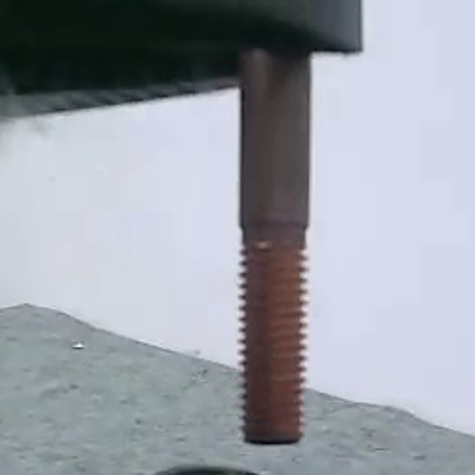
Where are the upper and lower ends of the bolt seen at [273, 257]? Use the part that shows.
[269, 52] and [277, 443]
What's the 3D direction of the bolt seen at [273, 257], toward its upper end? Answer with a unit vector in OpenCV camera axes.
[-0.02, -1.00, 0.07]
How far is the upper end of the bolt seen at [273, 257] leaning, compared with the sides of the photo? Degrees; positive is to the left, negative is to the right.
1
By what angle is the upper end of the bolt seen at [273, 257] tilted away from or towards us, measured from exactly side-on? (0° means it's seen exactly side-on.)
Away by 3°.
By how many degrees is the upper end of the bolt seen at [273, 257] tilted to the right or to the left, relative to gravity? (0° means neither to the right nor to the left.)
Left by 5°.
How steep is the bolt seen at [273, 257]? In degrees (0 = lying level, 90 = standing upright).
77°.
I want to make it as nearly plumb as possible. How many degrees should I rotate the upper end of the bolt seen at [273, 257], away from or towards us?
Turn it towards us by 12°.
